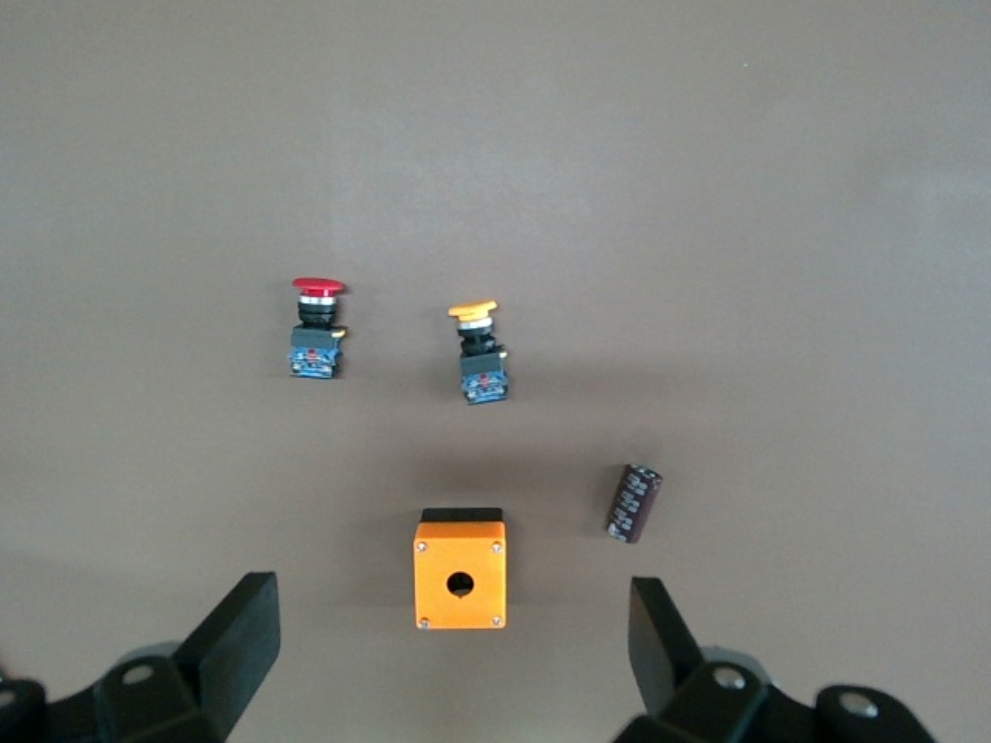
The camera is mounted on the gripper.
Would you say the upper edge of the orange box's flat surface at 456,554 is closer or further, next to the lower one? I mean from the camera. closer
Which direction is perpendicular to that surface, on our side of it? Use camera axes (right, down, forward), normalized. [0.01, 0.14, -0.99]
